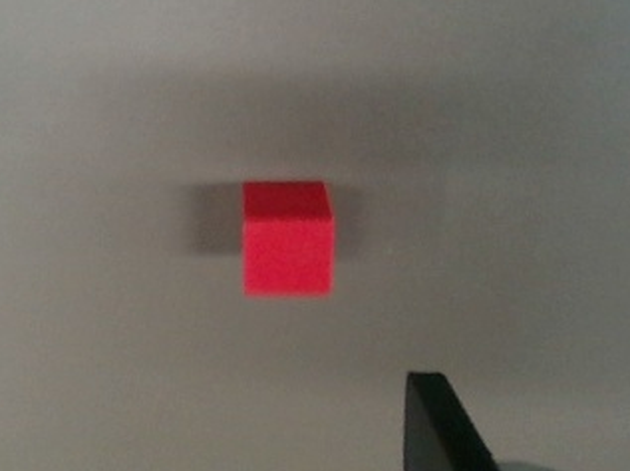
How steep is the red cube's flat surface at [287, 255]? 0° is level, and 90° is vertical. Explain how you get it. Normal (right, down, forward): [0.05, 0.41, -0.91]
Up: [0.10, 0.49, -0.87]
Result: 5 degrees
